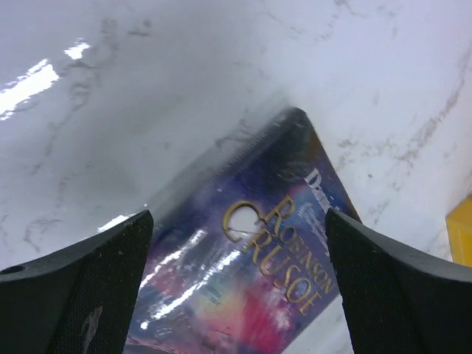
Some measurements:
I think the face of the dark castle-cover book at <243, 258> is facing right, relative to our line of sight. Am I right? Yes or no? yes
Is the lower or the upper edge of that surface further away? the lower edge
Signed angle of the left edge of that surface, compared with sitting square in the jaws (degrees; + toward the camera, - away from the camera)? 24
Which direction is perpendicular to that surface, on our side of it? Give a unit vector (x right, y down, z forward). (0.40, 0.28, -0.87)
